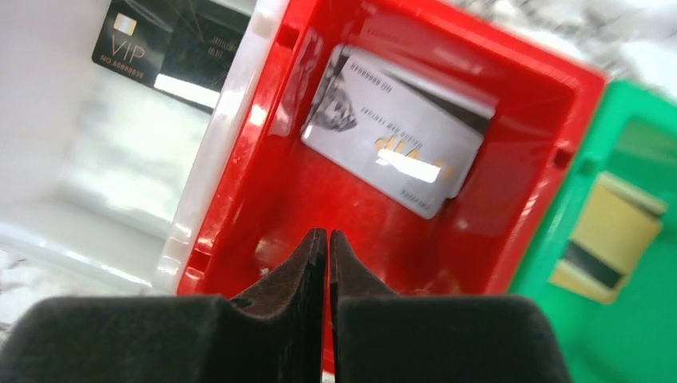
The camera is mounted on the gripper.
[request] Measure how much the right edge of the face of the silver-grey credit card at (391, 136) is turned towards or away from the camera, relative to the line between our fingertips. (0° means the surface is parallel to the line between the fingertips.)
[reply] Away by 1°
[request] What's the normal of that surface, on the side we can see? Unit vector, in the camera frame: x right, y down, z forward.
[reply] x=0.00, y=0.14, z=-0.99
